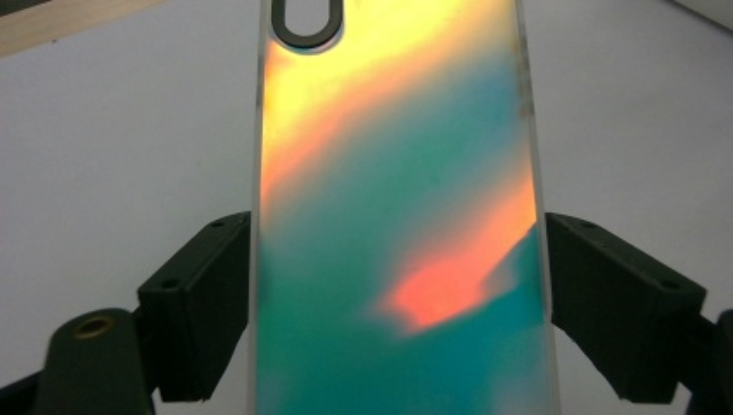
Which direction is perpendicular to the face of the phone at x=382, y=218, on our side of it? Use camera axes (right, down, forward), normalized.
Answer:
x=0.05, y=-0.16, z=-0.99
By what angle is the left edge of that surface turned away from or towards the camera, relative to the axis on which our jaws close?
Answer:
towards the camera by 3°
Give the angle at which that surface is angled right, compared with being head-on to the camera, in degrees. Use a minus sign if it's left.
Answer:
5
